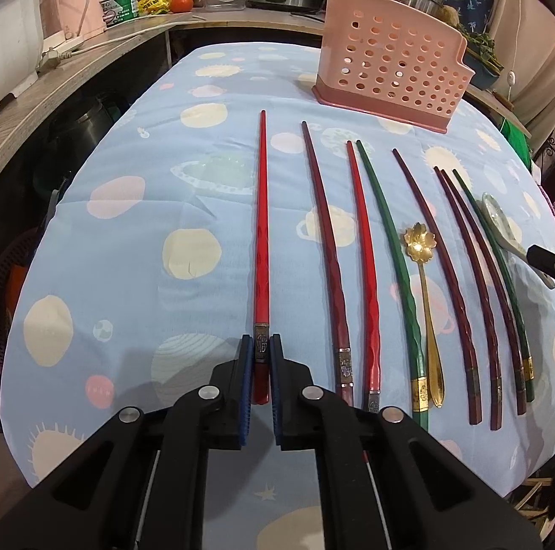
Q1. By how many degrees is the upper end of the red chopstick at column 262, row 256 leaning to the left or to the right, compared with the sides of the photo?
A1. 0 degrees.

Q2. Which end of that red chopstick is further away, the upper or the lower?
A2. Upper.

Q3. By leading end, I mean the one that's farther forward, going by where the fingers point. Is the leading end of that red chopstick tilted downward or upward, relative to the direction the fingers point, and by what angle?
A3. Up by 49 degrees.

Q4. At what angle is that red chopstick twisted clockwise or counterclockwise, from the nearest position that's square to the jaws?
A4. CW by 1 degree.

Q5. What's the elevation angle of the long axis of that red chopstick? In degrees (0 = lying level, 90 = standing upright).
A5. 0 degrees.

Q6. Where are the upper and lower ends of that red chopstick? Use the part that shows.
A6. column 263, row 110 and column 260, row 404

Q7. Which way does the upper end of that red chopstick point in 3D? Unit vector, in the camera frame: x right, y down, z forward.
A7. [-0.02, -0.90, 0.43]

